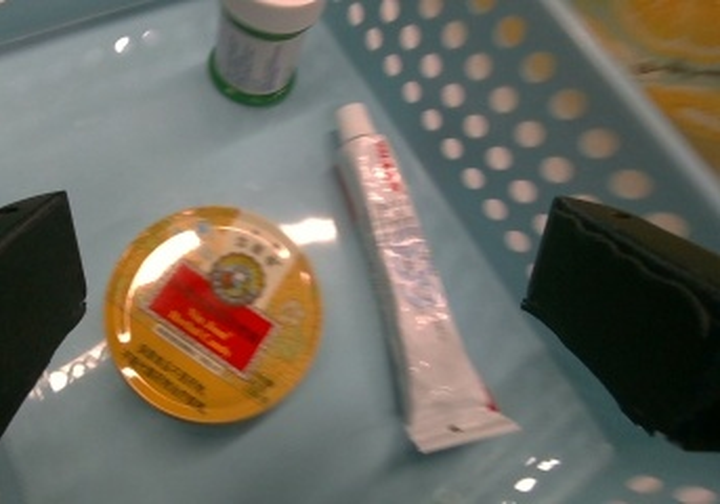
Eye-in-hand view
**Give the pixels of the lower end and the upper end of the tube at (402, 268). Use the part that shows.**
(463, 445) and (345, 106)

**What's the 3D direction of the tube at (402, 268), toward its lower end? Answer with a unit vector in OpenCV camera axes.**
(0.30, 0.93, -0.19)

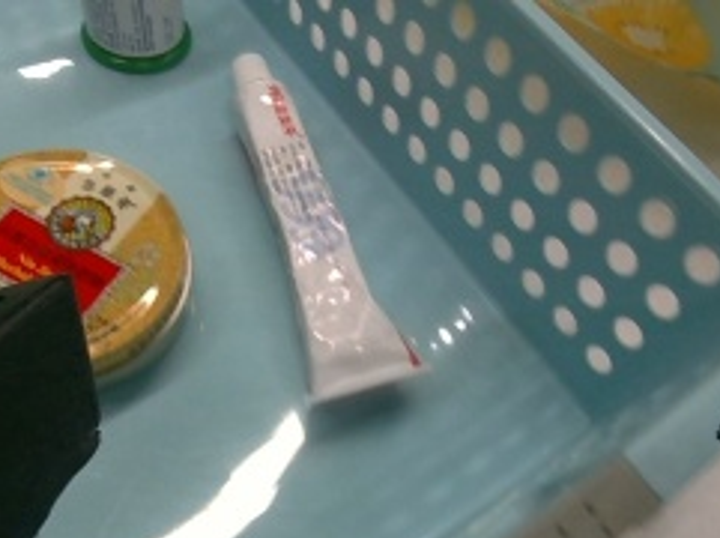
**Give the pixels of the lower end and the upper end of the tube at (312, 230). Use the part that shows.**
(372, 390) and (244, 53)

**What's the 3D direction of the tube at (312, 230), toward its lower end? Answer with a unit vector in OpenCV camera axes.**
(0.34, 0.83, -0.44)

